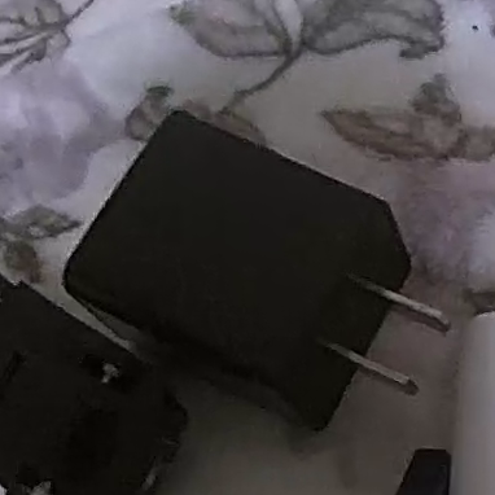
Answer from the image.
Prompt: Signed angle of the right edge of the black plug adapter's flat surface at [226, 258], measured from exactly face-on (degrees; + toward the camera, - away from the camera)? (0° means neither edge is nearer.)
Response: 23

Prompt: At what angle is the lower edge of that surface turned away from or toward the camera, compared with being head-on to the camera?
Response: 27 degrees toward the camera

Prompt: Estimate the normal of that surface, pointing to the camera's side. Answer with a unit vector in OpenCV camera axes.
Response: x=-0.32, y=-0.44, z=-0.84

